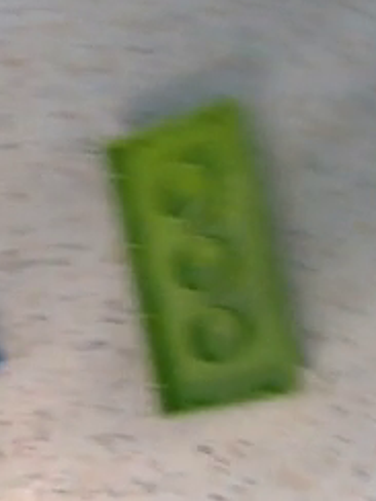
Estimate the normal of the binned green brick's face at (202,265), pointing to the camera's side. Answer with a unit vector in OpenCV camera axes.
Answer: (-0.36, 0.01, -0.93)
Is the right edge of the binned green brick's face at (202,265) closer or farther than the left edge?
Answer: closer
